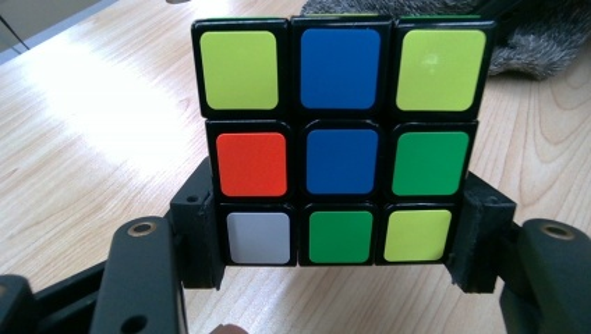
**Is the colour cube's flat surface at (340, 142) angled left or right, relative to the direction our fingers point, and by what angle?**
Left by 2 degrees.

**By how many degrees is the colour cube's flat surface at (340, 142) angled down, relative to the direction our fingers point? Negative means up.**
2

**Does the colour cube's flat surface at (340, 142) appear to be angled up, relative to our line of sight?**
No.

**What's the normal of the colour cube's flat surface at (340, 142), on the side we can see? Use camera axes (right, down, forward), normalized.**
(-0.04, 0.35, -0.93)

